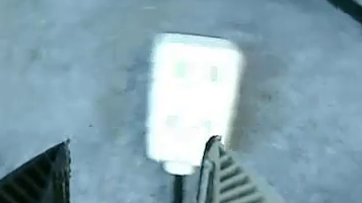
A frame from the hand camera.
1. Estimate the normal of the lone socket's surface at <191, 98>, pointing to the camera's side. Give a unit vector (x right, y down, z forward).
x=0.02, y=0.43, z=-0.90
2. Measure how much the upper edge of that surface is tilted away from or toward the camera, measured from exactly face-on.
toward by 25 degrees
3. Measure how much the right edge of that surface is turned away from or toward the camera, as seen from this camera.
away by 2 degrees
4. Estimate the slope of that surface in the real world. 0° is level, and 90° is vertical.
2 degrees
